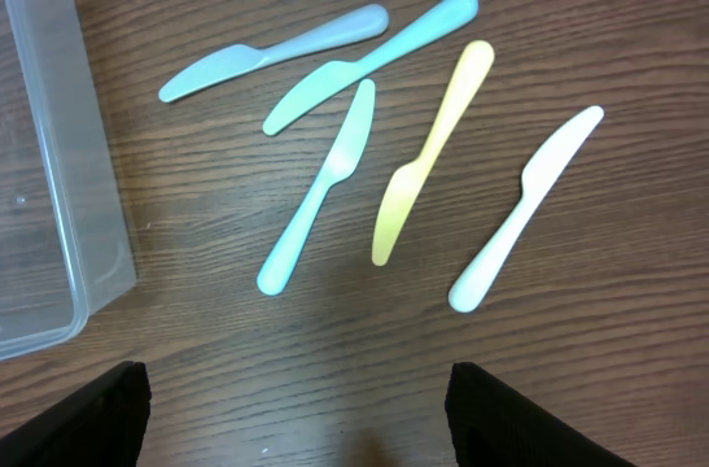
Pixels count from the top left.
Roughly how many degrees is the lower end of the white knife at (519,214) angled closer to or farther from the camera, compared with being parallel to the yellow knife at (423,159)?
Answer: 3° closer to the camera.
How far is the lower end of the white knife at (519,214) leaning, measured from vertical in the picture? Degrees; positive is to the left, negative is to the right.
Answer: 32
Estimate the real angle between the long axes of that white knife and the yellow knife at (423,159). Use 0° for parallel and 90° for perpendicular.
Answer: 3°.
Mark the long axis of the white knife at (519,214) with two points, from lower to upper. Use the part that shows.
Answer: (457,311) and (588,103)
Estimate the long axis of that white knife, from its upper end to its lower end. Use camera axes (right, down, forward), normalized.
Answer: [-0.51, 0.86, 0.01]
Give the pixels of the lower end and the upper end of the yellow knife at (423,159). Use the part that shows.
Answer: (367,260) and (488,42)
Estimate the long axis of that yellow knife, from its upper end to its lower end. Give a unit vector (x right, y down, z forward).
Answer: [-0.48, 0.88, 0.04]
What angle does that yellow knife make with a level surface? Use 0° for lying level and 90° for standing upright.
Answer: 0°.
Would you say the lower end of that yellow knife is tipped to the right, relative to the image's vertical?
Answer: No.
